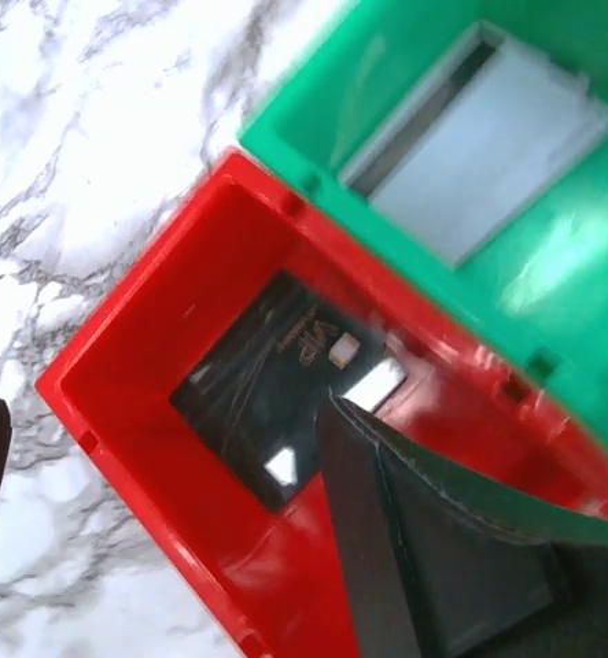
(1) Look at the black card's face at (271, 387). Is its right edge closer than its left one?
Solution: yes
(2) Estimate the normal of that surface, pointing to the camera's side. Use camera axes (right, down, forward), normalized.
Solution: (-0.16, -0.13, -0.98)
